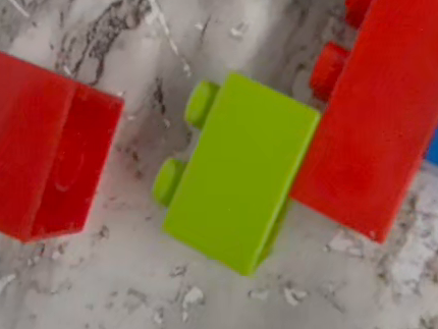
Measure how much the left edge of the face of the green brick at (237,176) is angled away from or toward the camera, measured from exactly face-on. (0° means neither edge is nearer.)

9° away

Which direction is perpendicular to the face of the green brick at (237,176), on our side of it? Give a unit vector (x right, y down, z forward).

(-0.18, 0.02, -0.98)

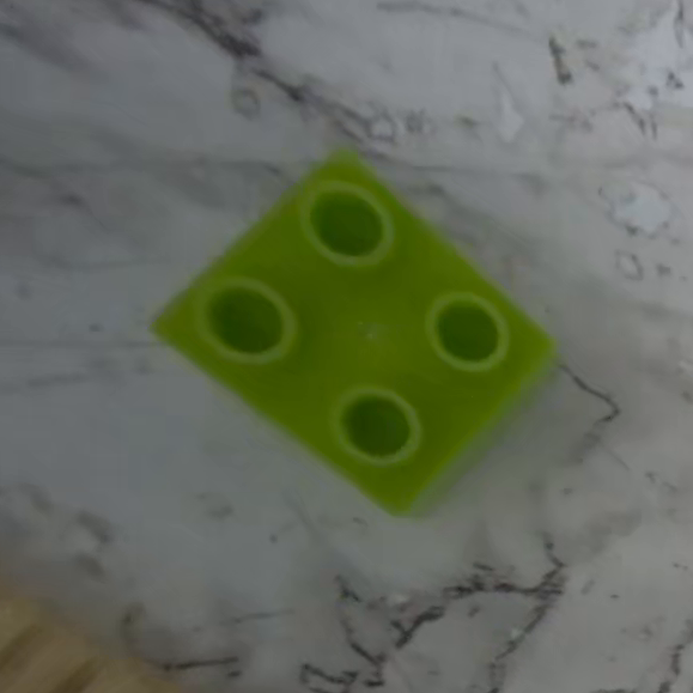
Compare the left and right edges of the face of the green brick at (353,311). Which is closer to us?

Right

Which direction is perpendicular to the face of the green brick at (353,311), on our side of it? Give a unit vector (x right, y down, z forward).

(-0.18, -0.13, -0.97)

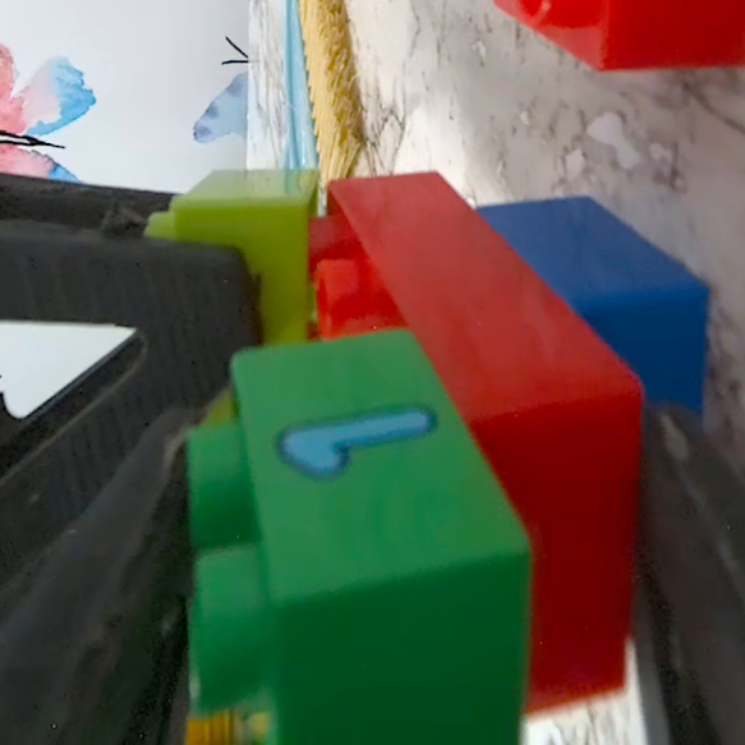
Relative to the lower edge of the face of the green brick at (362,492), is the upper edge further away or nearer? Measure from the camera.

Further away

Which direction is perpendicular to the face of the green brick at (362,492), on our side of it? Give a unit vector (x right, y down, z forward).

(-0.05, -0.83, -0.56)

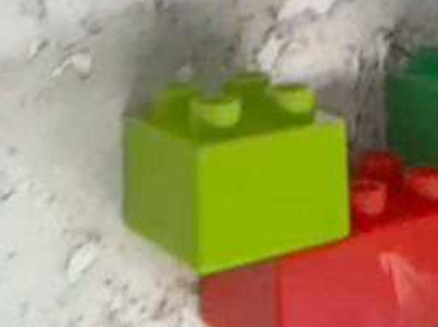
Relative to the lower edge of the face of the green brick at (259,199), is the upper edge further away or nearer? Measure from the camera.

Nearer

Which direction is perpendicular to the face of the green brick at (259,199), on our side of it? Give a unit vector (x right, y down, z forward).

(0.46, 0.18, -0.87)

